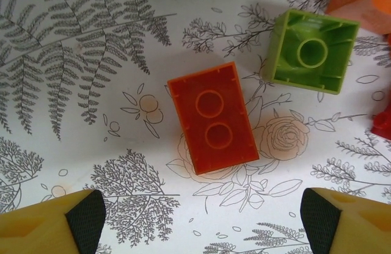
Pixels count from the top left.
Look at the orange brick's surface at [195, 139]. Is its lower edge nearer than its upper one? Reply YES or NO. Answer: NO
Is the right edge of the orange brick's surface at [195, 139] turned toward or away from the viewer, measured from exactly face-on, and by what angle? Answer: 4 deg toward.
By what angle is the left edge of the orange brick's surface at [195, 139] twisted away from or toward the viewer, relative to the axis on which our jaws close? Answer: 3 deg away.
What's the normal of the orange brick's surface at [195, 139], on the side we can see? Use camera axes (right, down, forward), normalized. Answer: (-0.08, 0.22, -0.97)
